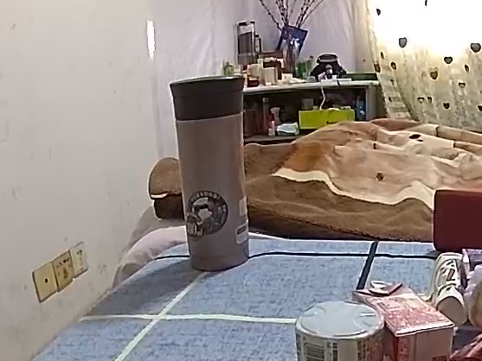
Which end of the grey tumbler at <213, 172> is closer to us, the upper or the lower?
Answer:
The upper end
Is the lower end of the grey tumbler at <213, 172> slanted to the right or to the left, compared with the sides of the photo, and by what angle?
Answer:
To the right by 4°
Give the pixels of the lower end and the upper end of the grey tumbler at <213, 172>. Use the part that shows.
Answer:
<222, 269> and <207, 76>
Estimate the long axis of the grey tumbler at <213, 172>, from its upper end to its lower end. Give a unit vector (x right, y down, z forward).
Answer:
x=0.08, y=0.98, z=0.17
